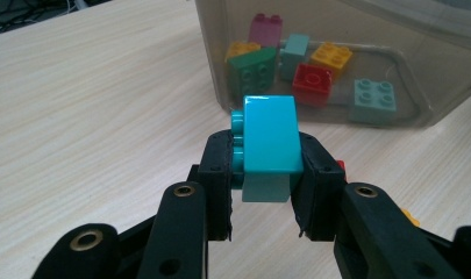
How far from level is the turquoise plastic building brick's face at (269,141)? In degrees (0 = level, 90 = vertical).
6°
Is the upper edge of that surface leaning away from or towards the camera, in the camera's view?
Away
